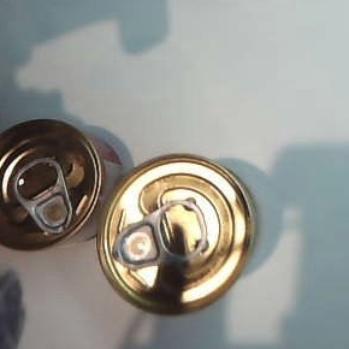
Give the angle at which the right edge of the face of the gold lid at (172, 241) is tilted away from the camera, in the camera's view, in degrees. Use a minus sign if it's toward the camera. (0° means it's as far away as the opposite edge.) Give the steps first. Normal (right, down, forward): (-0.16, -0.03, -0.99)
Result: -9
